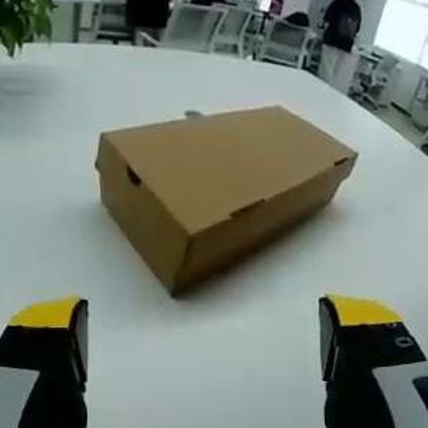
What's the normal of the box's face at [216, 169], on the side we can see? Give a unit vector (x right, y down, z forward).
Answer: (0.21, -0.73, -0.65)
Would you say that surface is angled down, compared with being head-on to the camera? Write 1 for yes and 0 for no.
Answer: 0
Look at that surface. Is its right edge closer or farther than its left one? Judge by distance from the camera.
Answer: farther
